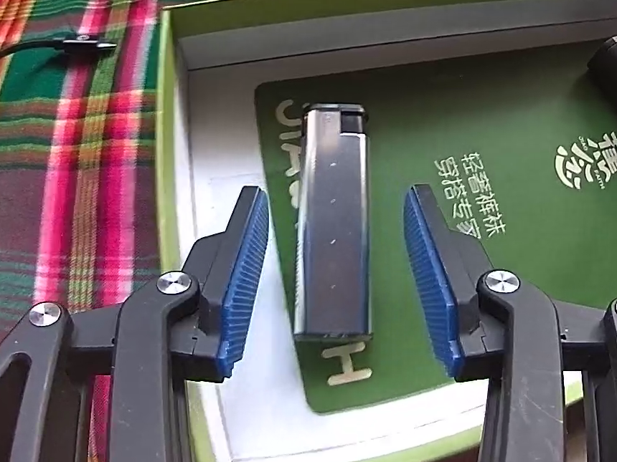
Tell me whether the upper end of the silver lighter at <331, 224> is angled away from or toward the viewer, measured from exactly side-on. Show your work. Ends: upper <334, 103>; lower <328, 344>
Axis, lower to upper (right, down, forward): x=0.04, y=-0.96, z=0.26
Result: away from the viewer
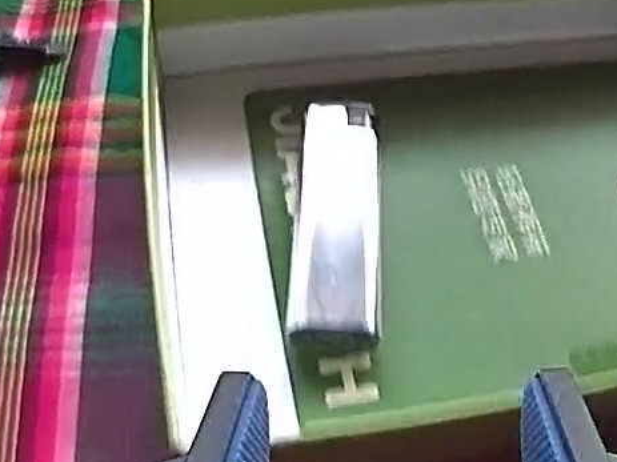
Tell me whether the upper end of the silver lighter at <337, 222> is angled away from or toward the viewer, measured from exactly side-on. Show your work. Ends: upper <339, 102>; lower <335, 342>
Axis, lower to upper (right, down, forward): x=0.03, y=-0.81, z=0.59
Result: away from the viewer
